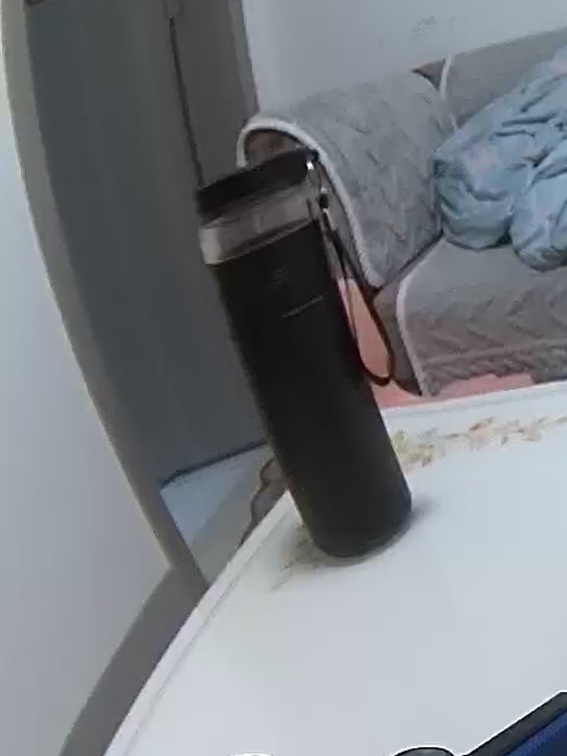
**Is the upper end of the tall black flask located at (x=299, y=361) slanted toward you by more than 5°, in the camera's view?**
yes

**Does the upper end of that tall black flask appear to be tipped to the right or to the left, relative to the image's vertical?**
left

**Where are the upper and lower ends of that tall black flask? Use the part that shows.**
(x=245, y=168) and (x=373, y=550)

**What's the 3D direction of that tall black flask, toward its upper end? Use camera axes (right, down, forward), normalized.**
[-0.37, -0.90, -0.24]

